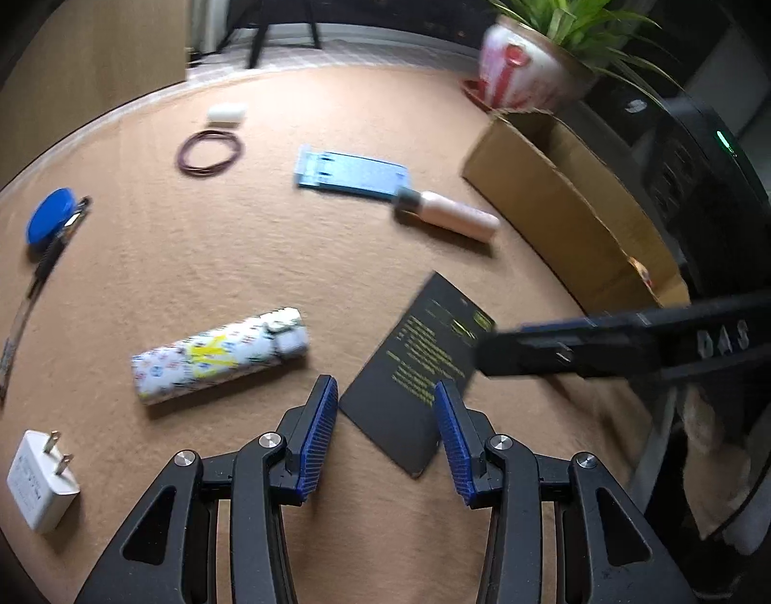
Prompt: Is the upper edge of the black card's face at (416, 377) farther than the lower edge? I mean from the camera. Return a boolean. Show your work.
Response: Normal (right, down, forward): (0.29, -0.44, -0.85)
Result: True

